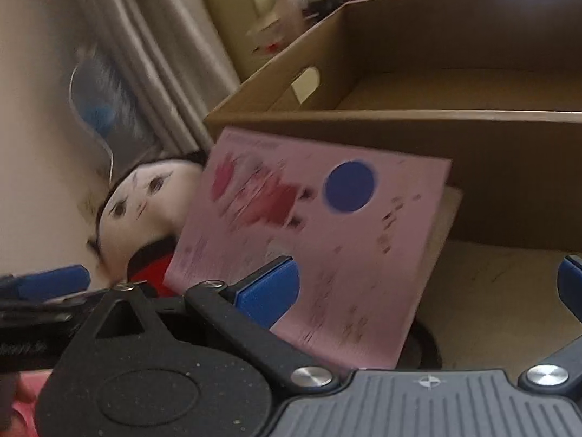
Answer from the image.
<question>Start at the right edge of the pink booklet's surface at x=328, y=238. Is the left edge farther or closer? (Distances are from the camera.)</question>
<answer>Farther</answer>
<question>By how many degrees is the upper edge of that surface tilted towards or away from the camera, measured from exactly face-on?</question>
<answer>Away by 16 degrees</answer>
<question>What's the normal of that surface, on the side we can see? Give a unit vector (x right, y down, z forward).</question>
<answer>[-0.55, -0.29, -0.78]</answer>
